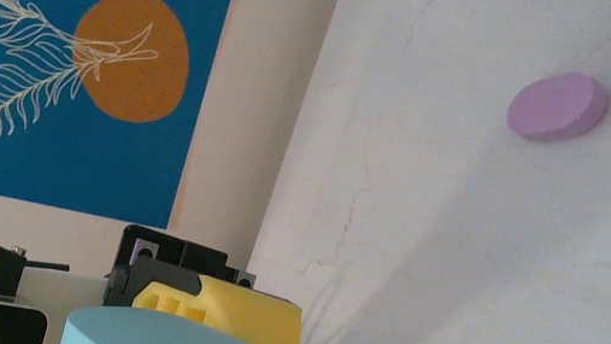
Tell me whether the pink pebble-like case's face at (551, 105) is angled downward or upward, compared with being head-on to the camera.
up
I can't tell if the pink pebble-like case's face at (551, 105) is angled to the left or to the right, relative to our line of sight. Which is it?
left
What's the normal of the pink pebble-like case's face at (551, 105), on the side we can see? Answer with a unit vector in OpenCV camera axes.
(-0.82, -0.23, -0.52)
